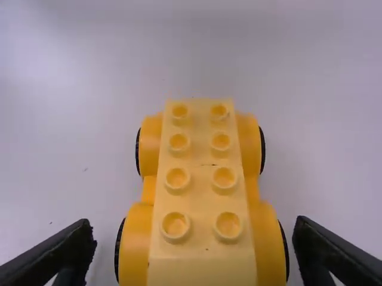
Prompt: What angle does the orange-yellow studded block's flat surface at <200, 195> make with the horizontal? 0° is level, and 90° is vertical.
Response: 0 degrees

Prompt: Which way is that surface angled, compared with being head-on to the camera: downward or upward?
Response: up

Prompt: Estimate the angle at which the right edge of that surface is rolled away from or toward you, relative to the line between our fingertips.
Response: toward by 1 degree

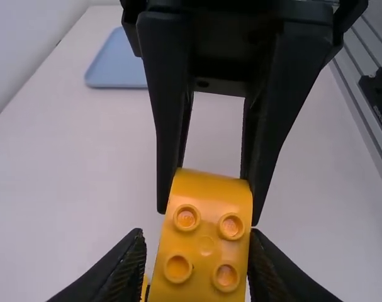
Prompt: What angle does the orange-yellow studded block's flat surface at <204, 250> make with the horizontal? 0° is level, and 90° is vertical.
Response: 19 degrees

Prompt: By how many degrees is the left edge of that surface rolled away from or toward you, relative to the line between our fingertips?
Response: toward by 2 degrees

